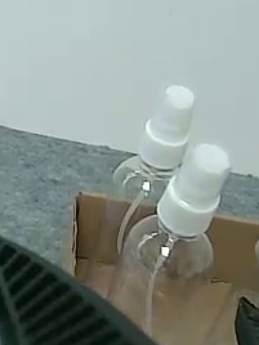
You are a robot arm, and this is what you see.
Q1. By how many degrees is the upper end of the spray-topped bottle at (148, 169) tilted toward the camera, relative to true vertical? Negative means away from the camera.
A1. 4

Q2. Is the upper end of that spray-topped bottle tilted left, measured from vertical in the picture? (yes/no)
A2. No.

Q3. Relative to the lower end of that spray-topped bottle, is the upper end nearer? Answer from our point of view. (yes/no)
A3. Yes.

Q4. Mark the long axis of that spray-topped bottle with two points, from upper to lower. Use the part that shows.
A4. (191, 90) and (105, 247)

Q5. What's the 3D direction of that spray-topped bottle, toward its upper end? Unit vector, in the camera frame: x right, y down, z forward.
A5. (0.37, -0.72, -0.59)

